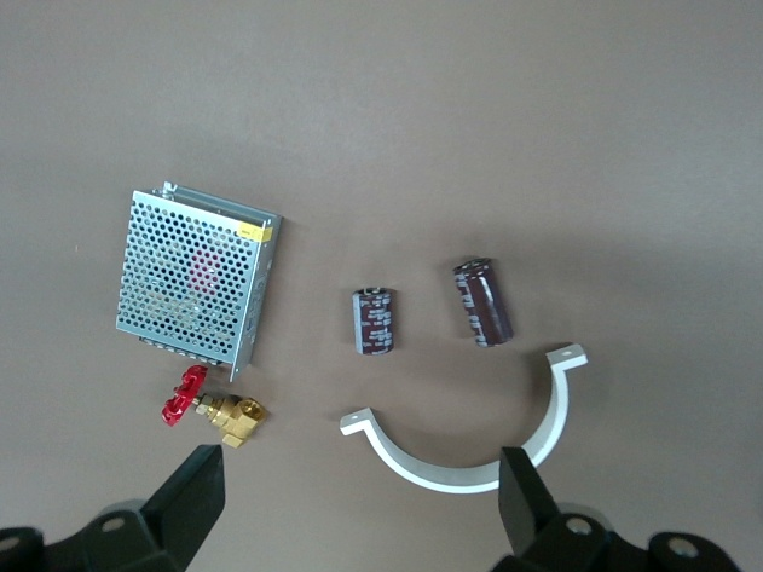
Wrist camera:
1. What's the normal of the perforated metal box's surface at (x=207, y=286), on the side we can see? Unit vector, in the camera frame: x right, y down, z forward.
[-0.14, 0.21, -0.97]
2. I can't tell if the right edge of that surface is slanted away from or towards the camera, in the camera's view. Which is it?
towards
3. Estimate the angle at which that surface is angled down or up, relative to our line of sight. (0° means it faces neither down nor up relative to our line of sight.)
14 degrees down
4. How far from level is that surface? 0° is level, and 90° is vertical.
2 degrees
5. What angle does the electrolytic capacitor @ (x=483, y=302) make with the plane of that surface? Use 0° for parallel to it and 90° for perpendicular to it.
2 degrees
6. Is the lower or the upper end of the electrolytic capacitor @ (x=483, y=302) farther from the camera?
lower
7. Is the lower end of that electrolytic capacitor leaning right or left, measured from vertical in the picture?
right
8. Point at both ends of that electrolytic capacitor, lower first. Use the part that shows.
(x=496, y=344) and (x=470, y=260)
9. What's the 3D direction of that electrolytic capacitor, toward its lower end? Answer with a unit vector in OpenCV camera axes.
[0.33, 0.94, 0.11]
